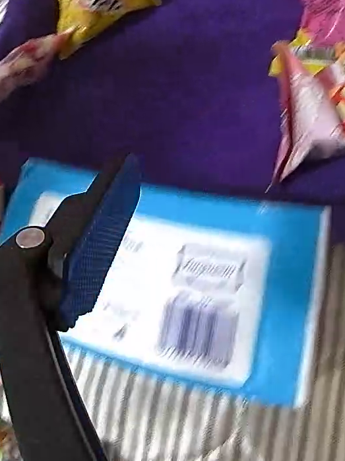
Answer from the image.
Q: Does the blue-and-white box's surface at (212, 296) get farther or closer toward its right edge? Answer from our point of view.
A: closer
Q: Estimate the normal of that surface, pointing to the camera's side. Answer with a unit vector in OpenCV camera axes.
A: x=-0.25, y=-0.22, z=-0.94
